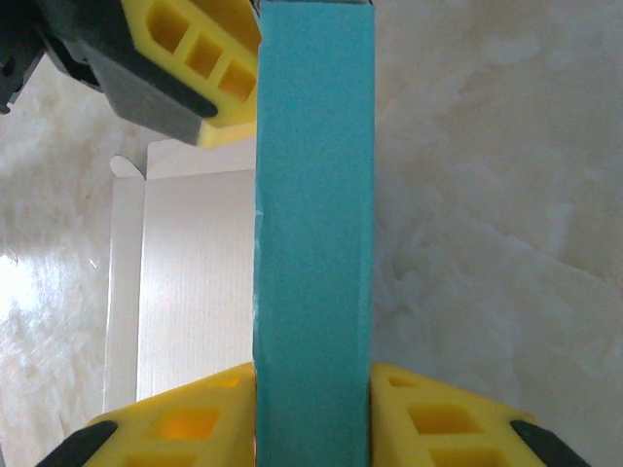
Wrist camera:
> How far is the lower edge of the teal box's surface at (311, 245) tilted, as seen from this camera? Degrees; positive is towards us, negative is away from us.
3
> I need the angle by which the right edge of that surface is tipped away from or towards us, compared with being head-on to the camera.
0 degrees
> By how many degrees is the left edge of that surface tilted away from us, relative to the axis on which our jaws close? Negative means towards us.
1
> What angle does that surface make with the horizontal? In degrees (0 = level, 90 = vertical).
23 degrees
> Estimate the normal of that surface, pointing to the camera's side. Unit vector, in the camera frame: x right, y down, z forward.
x=-0.01, y=-0.09, z=-1.00
